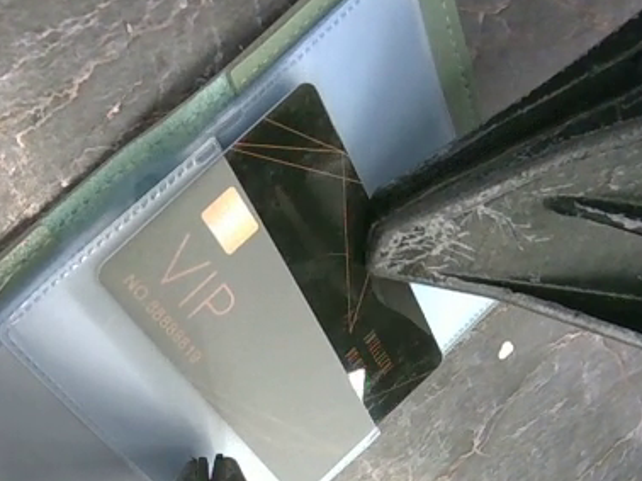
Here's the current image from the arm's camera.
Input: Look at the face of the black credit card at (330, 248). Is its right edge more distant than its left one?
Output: Yes.
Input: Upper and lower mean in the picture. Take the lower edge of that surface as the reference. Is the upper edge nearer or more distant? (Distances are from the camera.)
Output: Nearer.
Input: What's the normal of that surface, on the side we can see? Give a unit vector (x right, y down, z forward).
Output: [0.63, 0.13, -0.77]
